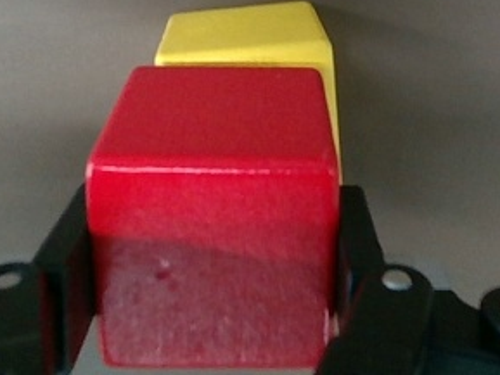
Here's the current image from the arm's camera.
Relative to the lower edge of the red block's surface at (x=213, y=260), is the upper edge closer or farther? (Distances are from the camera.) Closer.
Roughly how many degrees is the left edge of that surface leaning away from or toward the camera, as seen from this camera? Away by 5°.
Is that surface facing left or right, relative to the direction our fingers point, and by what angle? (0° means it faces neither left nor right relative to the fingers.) 0°.
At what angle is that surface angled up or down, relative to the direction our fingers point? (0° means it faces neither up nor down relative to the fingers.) Down by 5°.
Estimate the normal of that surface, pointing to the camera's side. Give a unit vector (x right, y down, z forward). (-0.02, 0.48, -0.88)
